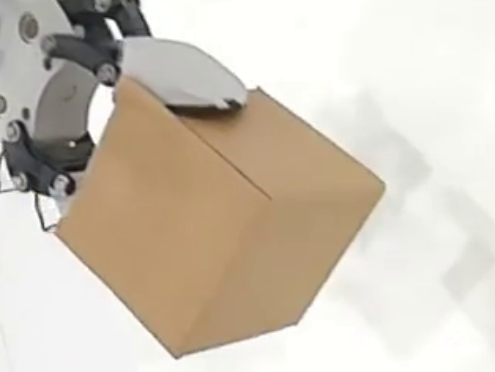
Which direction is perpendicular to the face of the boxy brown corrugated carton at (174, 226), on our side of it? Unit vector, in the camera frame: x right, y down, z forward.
x=-0.57, y=0.08, z=-0.82

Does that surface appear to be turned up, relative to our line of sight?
no

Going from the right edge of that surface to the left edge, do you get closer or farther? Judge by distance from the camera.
farther

